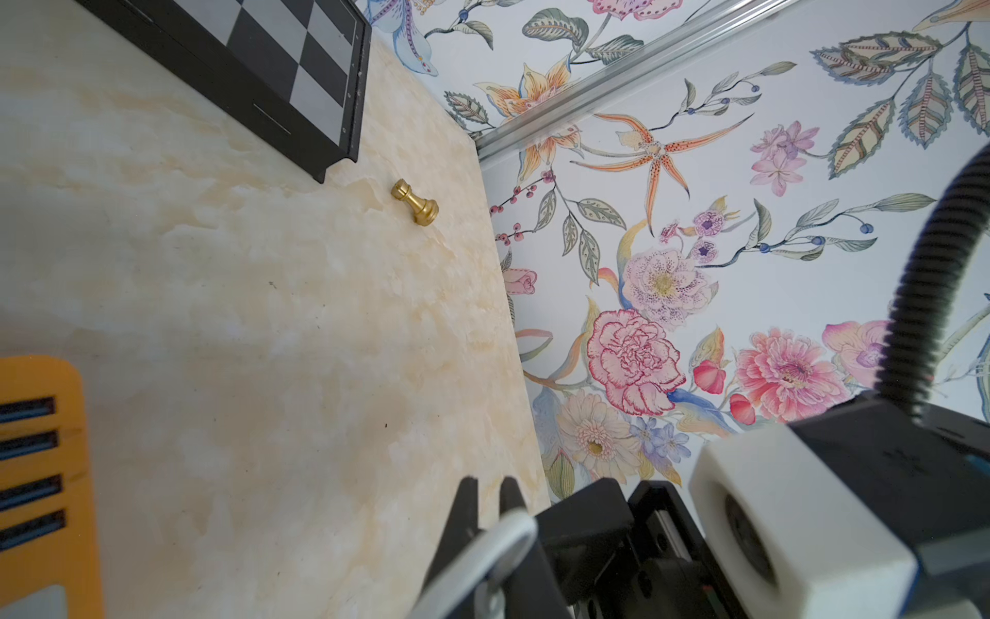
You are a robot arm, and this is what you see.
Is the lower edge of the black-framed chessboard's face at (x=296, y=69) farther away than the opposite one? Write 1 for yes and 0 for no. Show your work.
Normal (right, down, forward): (0.88, -0.26, -0.39)
Result: 0
